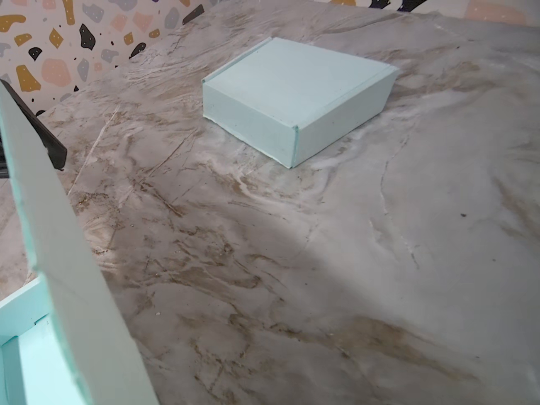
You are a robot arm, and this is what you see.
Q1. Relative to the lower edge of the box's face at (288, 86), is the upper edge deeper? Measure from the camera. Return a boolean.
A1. True

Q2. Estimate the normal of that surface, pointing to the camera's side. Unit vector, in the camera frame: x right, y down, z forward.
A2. (-0.01, -0.68, -0.73)

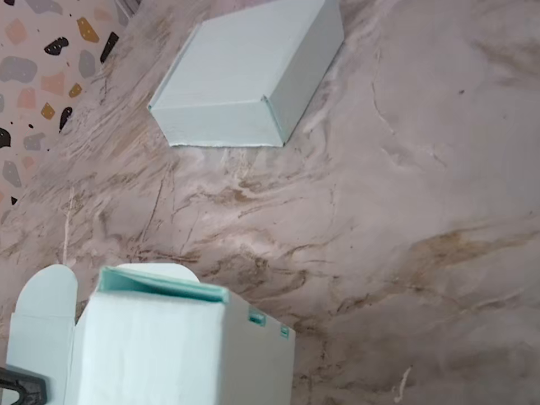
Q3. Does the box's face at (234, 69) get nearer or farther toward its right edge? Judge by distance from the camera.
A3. Nearer

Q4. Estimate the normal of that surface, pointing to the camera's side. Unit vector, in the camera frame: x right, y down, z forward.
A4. (-0.43, -0.61, -0.67)

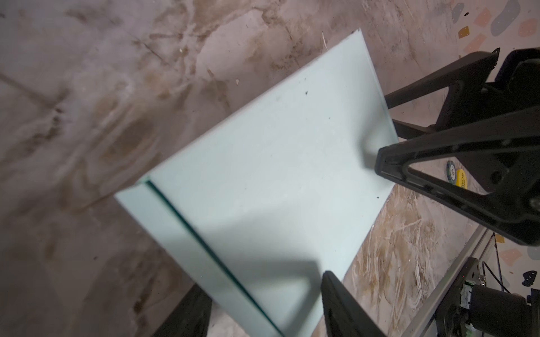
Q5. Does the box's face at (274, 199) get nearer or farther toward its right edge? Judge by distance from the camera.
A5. Farther

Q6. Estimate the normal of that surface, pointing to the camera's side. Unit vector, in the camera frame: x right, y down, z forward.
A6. (0.54, -0.06, -0.84)

